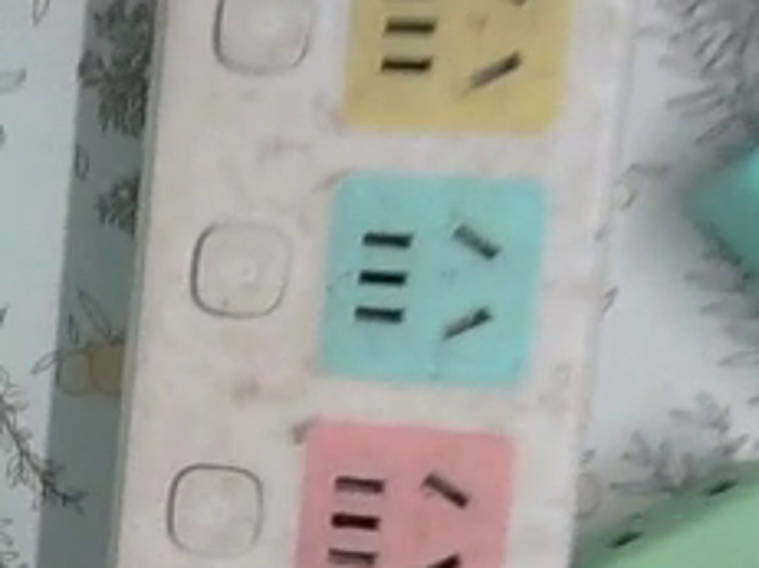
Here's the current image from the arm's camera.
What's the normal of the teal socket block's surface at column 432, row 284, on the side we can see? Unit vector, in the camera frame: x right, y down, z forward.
(0.14, -0.11, -0.98)
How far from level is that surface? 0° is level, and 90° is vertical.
1 deg.
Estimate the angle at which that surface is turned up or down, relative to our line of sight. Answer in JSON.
{"direction": "up", "degrees": 6}
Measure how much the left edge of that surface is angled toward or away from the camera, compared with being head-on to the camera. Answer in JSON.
{"direction": "toward", "degrees": 10}
